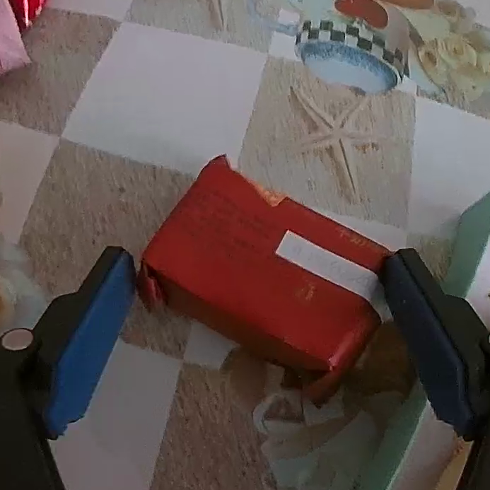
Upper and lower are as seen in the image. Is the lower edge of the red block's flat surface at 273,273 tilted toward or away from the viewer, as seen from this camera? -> toward the viewer
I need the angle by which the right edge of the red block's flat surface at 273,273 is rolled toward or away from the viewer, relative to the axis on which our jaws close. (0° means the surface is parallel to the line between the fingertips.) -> 9 degrees away from the viewer
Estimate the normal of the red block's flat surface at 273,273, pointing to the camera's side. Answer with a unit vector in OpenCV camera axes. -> x=0.13, y=-0.34, z=-0.93
